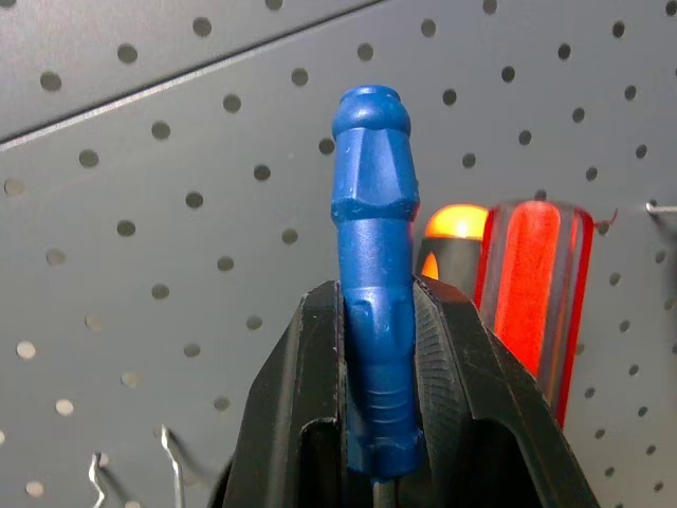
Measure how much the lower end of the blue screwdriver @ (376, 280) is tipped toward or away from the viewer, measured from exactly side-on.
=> toward by 5 deg
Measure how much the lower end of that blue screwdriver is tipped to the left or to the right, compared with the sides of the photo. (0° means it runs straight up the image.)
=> right by 3 deg
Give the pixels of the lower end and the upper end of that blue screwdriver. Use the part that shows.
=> (387, 486) and (365, 85)
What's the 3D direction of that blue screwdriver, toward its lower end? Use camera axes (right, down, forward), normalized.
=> x=0.04, y=0.99, z=-0.14
